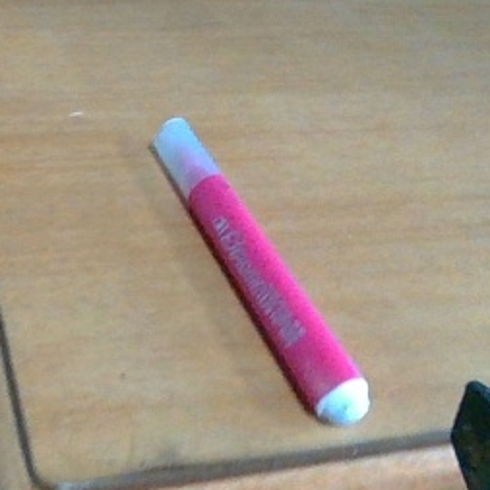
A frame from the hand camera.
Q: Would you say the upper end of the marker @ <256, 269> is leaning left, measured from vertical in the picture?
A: Yes.
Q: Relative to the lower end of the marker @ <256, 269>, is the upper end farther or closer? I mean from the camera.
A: Farther.
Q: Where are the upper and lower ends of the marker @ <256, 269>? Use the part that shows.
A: <163, 124> and <353, 423>
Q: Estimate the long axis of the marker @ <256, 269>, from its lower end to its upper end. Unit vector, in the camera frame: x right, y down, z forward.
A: (-0.41, -0.66, 0.63)
